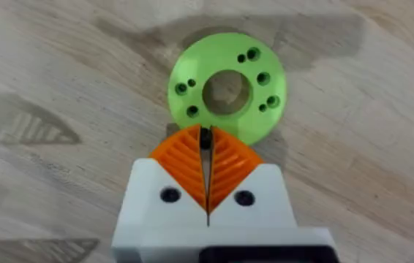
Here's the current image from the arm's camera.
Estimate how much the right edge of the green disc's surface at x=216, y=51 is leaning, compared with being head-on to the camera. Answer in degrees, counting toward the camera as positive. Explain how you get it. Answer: Normal (right, down, forward): x=0.01, y=0.26, z=-0.97
Result: -2
